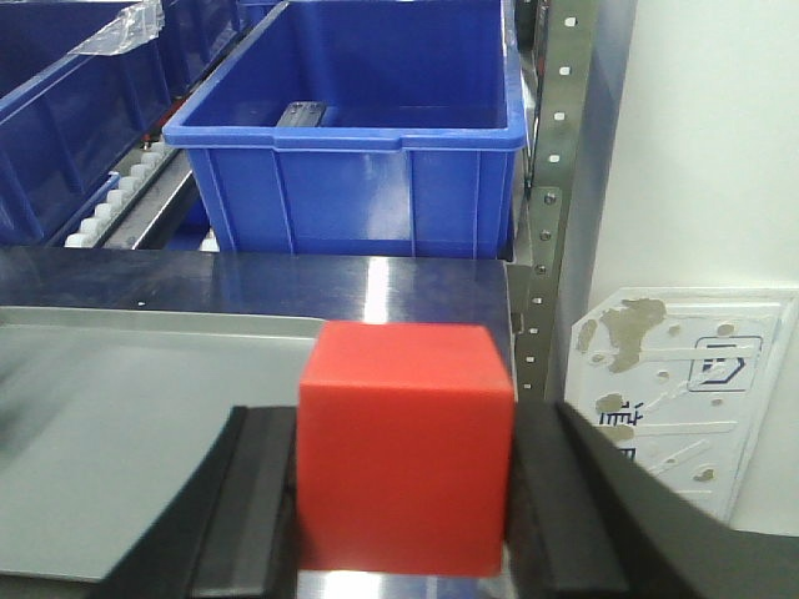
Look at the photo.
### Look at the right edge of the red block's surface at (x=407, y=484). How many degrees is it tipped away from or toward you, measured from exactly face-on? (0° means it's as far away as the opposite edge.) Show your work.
Normal (right, down, forward): x=0.08, y=0.43, z=-0.90
Result: 7 degrees away

